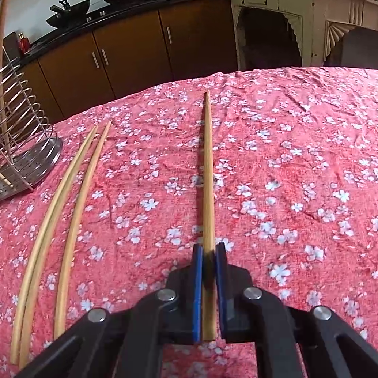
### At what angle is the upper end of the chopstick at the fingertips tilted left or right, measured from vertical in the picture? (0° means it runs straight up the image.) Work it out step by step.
Ends: upper (208, 90); lower (209, 341)
Result: 0°

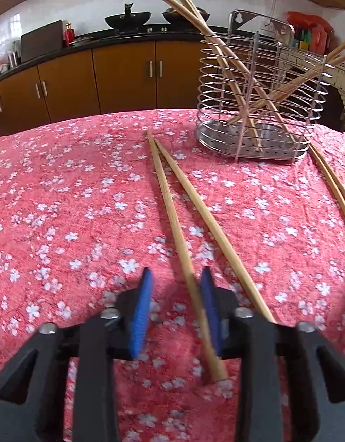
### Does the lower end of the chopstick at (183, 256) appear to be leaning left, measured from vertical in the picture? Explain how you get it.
Ends: lower (219, 381); upper (149, 130)
Result: no

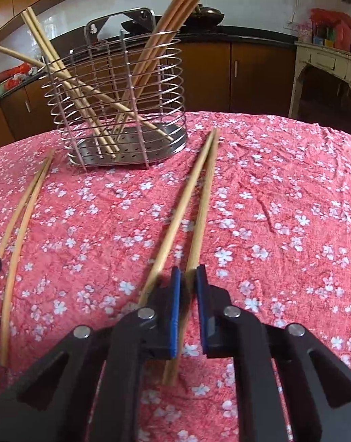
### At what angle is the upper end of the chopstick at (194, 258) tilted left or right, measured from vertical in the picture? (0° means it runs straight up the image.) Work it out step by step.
Ends: upper (216, 129); lower (170, 385)
Result: right by 10°

